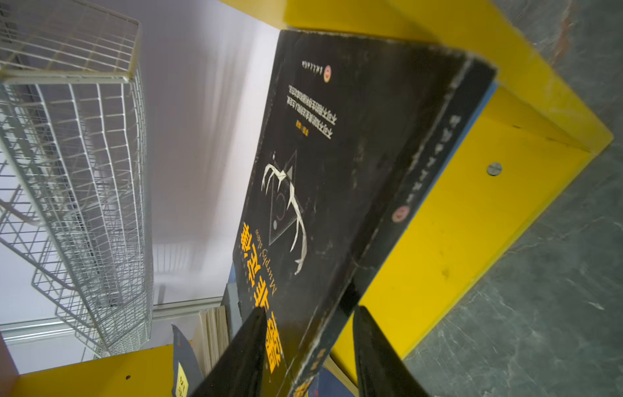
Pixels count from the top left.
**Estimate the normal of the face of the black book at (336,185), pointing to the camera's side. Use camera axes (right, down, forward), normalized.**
x=-0.86, y=-0.06, z=-0.51

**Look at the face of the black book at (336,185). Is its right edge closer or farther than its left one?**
closer

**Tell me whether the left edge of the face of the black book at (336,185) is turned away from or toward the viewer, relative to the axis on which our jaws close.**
away from the viewer

